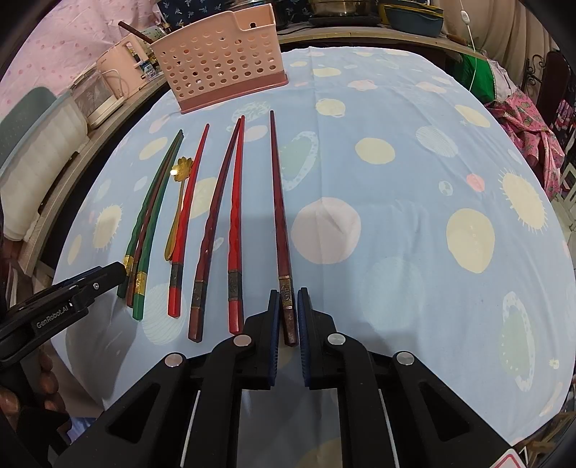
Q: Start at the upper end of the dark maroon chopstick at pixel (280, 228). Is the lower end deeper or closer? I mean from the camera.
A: closer
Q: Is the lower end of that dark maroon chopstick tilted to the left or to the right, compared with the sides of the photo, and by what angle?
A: right by 5°
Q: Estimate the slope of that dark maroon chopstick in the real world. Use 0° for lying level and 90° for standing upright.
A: 1°
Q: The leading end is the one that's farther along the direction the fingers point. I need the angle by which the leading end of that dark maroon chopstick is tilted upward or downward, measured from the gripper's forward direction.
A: up by 45°
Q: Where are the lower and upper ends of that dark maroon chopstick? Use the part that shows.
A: (291, 346) and (271, 110)
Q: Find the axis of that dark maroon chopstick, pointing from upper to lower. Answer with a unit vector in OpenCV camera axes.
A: x=0.09, y=0.84, z=-0.53
